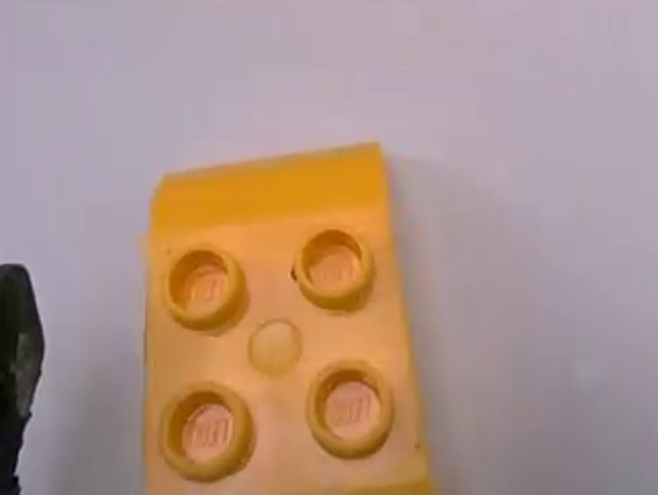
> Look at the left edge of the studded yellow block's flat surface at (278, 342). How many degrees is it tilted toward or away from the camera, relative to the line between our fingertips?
1° away.
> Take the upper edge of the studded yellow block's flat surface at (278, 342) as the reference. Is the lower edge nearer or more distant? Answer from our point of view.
Nearer.
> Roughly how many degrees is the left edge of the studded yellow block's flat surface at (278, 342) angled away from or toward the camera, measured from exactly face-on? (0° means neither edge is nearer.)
8° away.
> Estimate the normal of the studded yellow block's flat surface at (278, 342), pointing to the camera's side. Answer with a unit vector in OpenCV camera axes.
(-0.08, -0.25, -0.96)
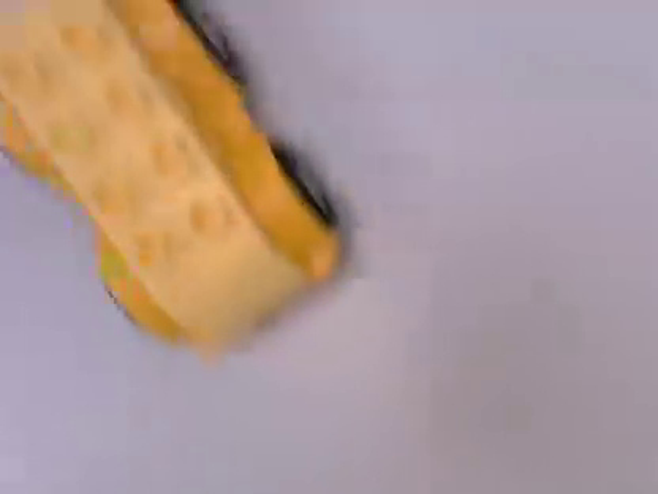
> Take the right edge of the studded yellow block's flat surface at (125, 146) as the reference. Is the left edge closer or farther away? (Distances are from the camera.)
Farther away.
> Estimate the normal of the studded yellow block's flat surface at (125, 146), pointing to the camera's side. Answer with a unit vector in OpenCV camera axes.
(-0.19, -0.04, -0.98)
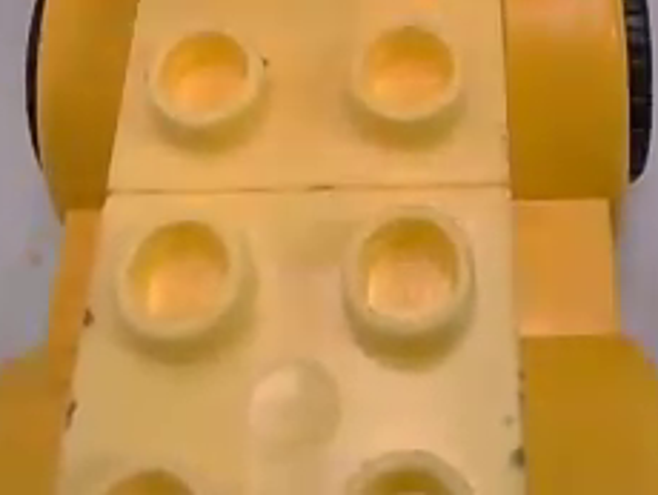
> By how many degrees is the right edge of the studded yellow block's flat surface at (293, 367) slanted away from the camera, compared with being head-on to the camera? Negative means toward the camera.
-9
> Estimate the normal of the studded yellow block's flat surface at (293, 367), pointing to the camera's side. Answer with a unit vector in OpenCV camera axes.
(-0.12, -0.39, -0.91)
